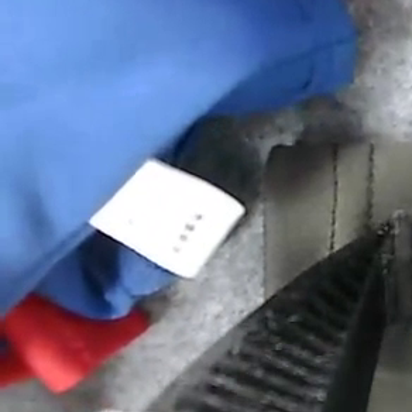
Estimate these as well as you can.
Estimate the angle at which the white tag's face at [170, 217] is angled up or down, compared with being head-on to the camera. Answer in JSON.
{"direction": "down", "degrees": 18}
